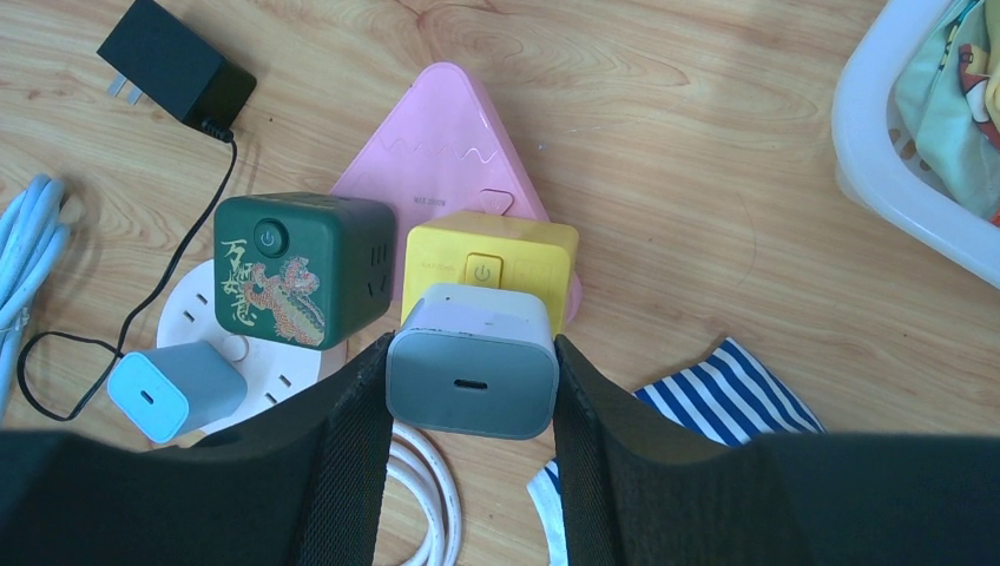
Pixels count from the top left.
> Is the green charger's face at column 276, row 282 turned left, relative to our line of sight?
yep
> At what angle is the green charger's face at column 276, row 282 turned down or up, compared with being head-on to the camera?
14° down
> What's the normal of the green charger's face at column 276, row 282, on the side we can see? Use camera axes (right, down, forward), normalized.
(-0.21, 0.20, -0.96)
